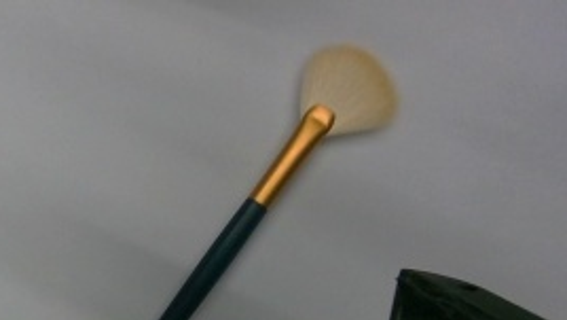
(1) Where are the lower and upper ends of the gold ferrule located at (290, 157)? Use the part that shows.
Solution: (256, 202) and (327, 108)
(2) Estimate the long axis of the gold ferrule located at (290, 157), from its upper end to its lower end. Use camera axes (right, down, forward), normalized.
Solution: [-0.55, 0.77, -0.32]
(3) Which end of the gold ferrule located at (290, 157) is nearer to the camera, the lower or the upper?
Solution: Lower.
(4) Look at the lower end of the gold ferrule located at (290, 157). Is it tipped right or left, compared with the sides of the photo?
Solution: Left.
